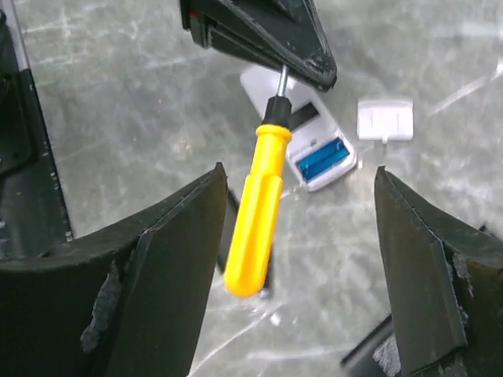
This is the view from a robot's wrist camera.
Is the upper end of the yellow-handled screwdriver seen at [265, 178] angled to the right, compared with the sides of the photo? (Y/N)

Y

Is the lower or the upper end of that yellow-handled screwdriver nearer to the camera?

the lower end

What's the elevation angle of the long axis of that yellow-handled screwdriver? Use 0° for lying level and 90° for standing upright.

0°

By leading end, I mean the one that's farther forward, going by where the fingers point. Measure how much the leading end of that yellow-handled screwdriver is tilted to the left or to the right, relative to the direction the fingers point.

to the right by 8°

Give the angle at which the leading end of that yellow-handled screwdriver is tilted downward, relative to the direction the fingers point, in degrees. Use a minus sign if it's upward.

-19

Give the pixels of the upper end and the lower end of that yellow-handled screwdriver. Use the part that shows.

[286, 66] and [242, 298]

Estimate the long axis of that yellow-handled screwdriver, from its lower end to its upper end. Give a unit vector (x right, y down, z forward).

x=0.19, y=-0.96, z=0.19

